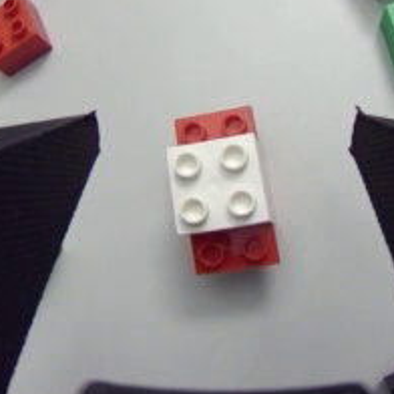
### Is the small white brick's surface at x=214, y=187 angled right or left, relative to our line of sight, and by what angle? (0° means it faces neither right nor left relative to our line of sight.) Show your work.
Normal (right, down, forward): (-0.17, -0.14, -0.98)
Result: left by 8 degrees

